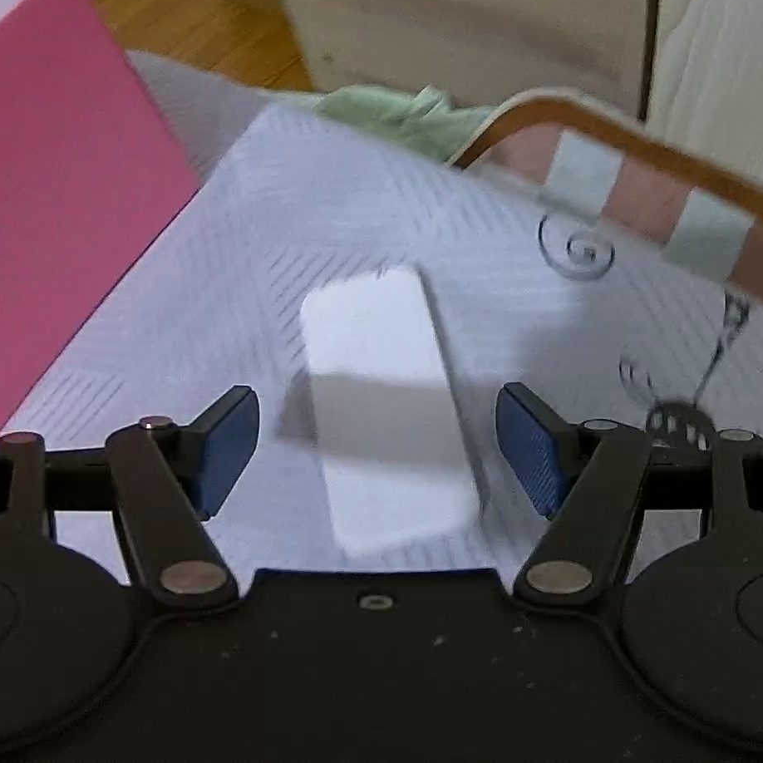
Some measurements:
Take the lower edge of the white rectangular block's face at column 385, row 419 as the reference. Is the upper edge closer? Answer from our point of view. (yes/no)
no

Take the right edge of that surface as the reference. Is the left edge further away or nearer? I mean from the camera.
further away

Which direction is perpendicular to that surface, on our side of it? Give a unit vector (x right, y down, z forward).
[-0.22, -0.39, -0.89]

